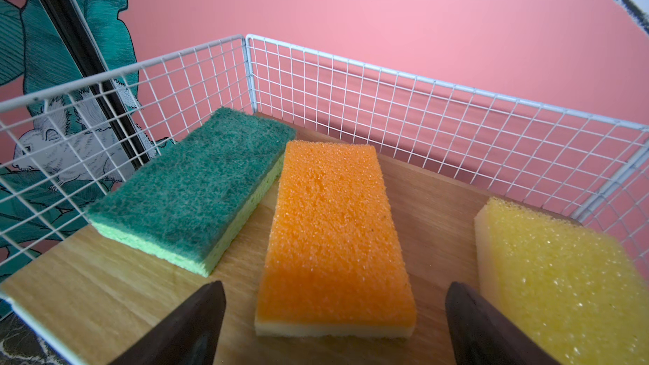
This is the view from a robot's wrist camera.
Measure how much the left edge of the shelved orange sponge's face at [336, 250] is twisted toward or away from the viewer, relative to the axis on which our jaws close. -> 5 deg toward the viewer.
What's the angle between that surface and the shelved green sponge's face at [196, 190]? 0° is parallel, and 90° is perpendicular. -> 1 deg.
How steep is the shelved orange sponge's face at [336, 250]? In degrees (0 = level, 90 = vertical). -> 1 deg.
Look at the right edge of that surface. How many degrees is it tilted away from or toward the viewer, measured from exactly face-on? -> 7 deg away from the viewer.
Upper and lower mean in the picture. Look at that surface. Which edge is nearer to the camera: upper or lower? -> The lower edge.
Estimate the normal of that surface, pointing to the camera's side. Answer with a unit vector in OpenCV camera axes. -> x=0.06, y=-0.70, z=-0.71
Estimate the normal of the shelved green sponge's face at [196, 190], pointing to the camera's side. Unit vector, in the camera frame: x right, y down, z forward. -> x=0.08, y=-0.70, z=-0.71
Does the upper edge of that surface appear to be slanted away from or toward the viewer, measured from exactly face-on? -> Away from the viewer.
